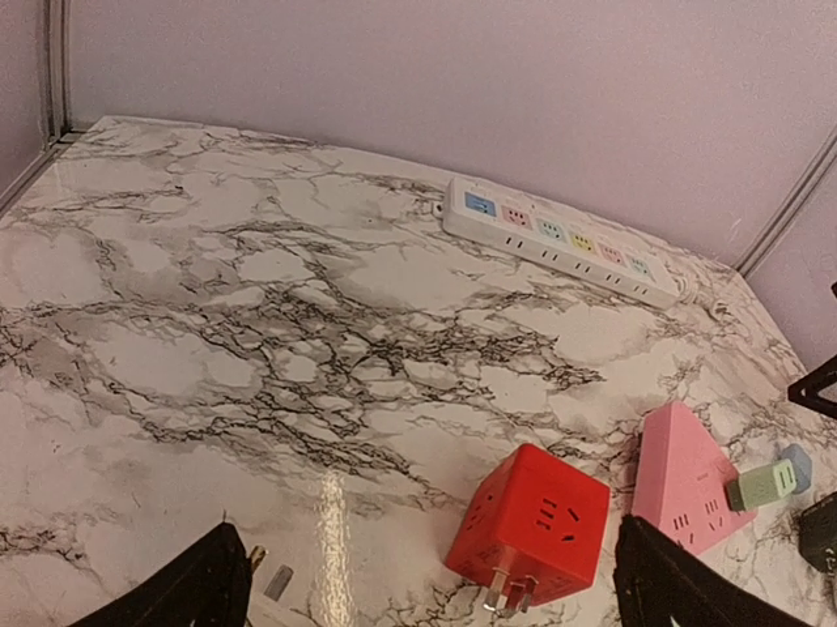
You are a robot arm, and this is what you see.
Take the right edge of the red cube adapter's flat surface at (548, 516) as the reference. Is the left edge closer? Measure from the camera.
yes
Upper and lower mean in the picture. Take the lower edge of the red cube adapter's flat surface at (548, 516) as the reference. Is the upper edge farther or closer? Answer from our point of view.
farther
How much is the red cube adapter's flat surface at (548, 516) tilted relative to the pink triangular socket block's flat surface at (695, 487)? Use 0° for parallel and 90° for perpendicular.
9 degrees
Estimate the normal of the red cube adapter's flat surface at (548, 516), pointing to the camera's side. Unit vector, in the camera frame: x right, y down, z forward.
x=0.30, y=-0.68, z=-0.67
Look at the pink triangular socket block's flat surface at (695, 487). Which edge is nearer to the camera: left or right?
the left edge
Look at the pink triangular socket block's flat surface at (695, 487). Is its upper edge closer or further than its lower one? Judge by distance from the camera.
further
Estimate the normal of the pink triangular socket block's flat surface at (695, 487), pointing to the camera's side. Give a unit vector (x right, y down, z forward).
x=0.34, y=-0.56, z=-0.76
